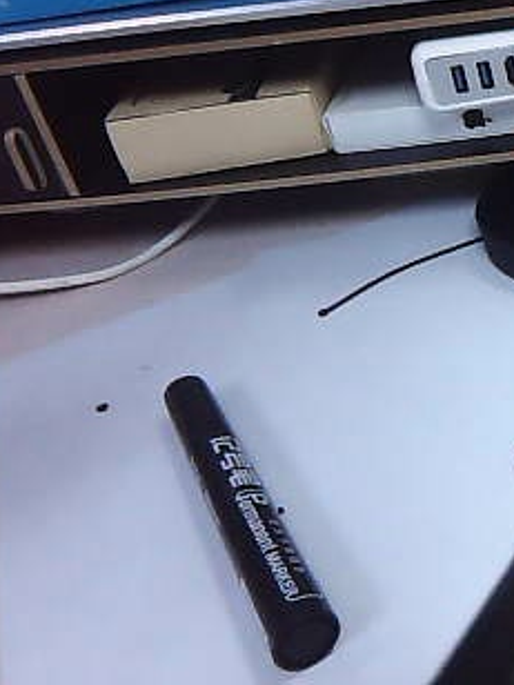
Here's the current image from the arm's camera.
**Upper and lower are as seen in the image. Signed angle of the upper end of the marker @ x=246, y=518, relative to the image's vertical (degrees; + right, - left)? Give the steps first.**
Ends: upper x=180, y=378; lower x=314, y=662
Result: -25

